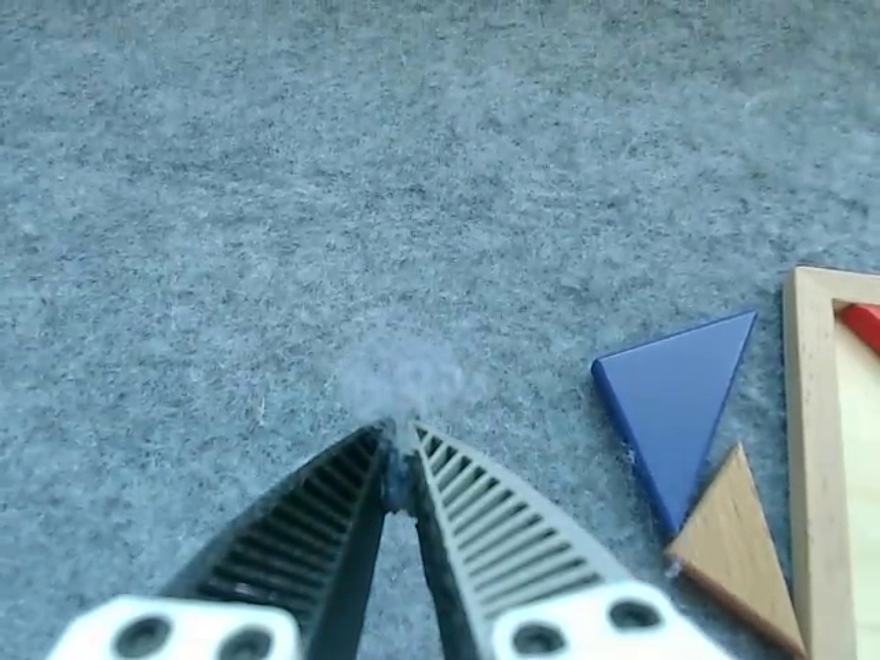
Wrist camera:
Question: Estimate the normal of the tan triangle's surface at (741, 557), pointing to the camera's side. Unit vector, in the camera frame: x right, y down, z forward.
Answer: x=-0.06, y=-0.42, z=-0.90

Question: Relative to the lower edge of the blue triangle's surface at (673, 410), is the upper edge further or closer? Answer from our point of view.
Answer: further

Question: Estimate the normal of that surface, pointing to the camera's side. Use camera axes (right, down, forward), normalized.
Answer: x=-0.01, y=-0.41, z=-0.91

